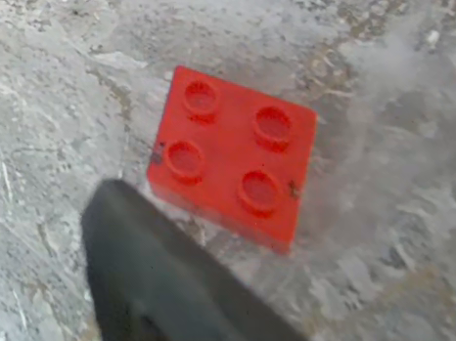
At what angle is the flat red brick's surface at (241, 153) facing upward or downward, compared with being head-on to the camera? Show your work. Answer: Normal (right, down, forward): [0.03, -0.22, -0.98]
Result: 14° upward
